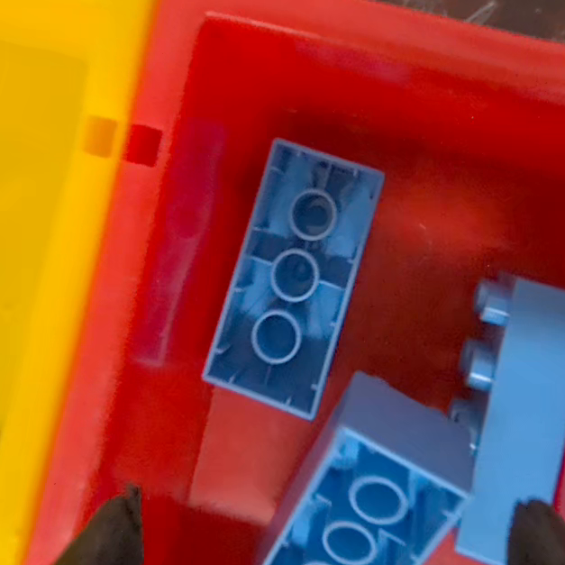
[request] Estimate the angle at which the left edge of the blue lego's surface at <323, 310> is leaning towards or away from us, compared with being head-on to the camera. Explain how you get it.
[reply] Normal (right, down, forward): (-0.12, 0.06, -0.99)
Result: 3 deg away
